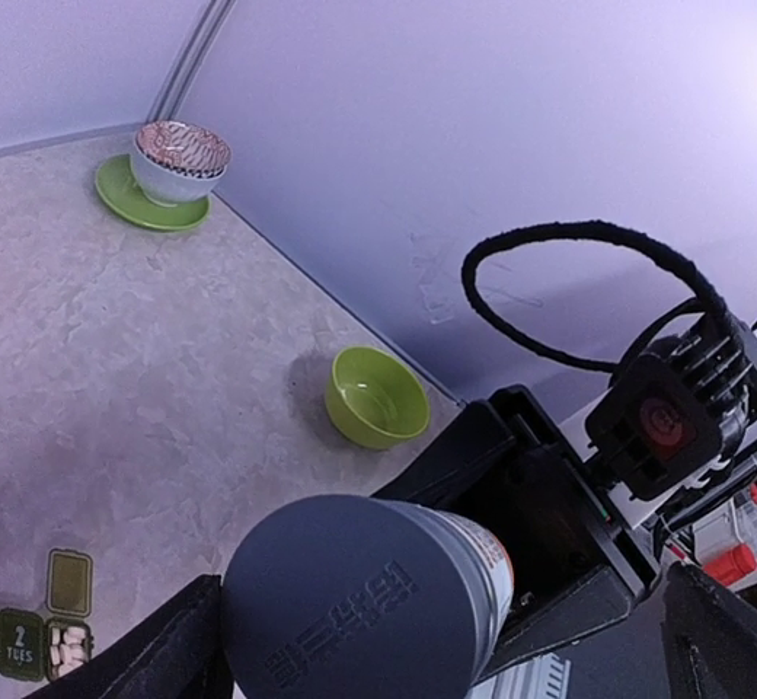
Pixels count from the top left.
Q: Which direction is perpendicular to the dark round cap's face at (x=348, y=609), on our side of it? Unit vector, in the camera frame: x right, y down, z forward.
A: x=-0.31, y=-0.34, z=-0.89
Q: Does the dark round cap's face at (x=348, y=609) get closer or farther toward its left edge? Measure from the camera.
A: farther
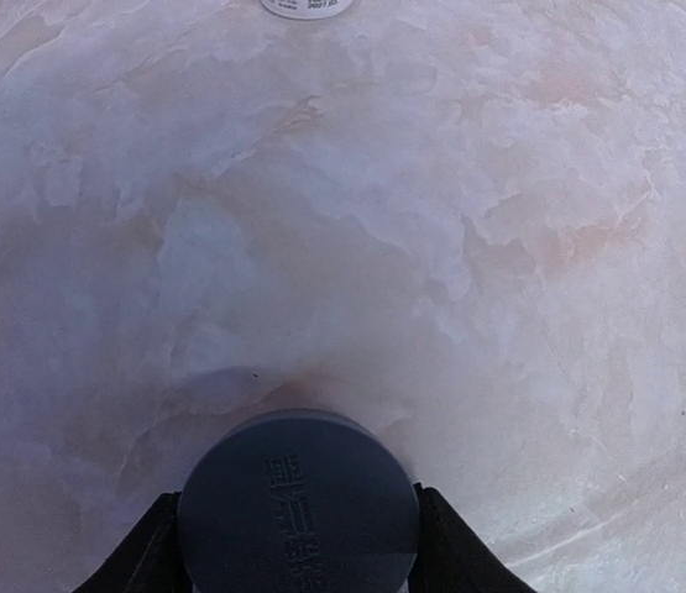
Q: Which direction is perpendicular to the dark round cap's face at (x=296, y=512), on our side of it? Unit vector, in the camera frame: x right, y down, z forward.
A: x=0.06, y=-0.26, z=-0.96
